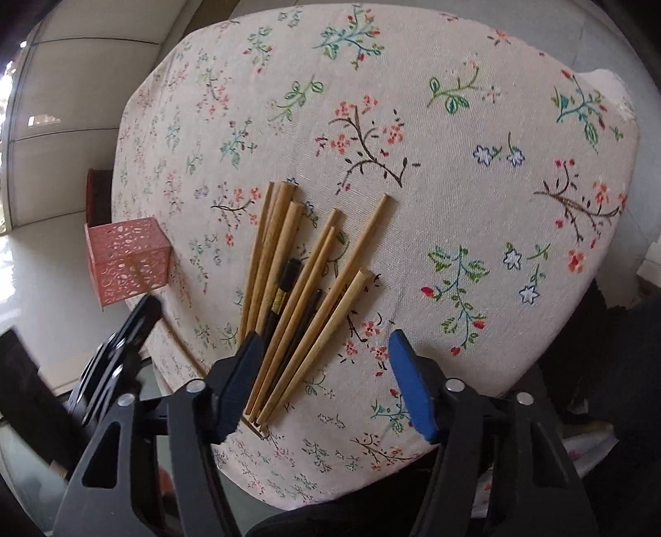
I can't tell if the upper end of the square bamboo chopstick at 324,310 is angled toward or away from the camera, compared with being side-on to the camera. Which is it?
Toward the camera.
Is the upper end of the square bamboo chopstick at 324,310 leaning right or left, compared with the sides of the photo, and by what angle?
Right by 29 deg.
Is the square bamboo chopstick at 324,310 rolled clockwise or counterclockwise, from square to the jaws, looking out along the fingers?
Clockwise.
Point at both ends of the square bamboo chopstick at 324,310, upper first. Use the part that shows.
388,195 and 258,424
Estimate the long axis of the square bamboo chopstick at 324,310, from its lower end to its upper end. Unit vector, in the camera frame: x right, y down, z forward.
(0.41, -0.80, -0.44)
